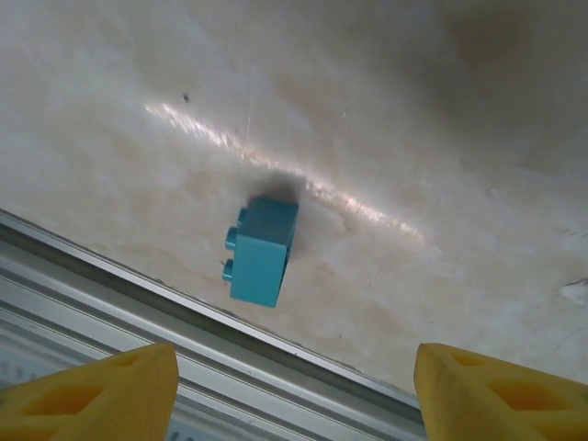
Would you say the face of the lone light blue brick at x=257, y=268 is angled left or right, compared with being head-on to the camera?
left
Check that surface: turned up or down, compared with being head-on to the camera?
down
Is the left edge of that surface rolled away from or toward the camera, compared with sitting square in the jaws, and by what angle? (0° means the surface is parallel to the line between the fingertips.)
away from the camera by 8°
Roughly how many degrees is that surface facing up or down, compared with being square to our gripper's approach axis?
down by 4°
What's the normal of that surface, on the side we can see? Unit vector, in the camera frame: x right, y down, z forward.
x=-0.14, y=0.49, z=-0.86
